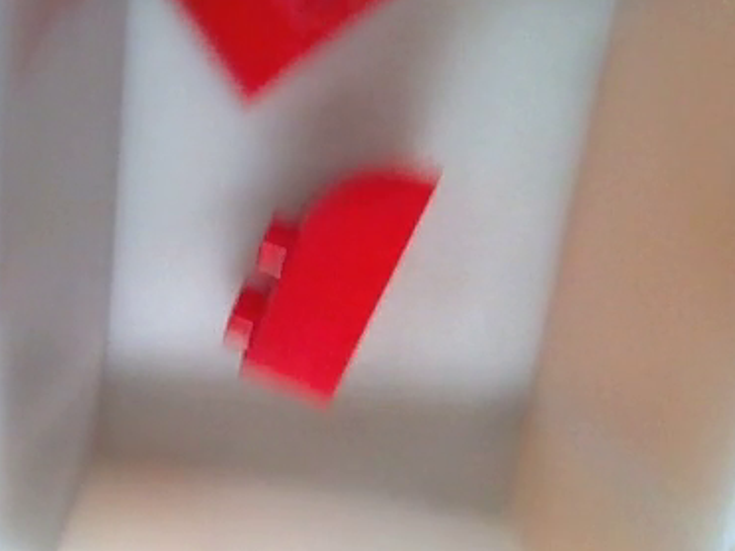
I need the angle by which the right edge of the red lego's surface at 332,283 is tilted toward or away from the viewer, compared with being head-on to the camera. 7 degrees away from the viewer
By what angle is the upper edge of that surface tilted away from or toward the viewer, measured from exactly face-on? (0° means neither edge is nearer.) 13 degrees toward the viewer
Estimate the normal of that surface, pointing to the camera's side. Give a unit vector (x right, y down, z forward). (0.16, 0.22, -0.96)
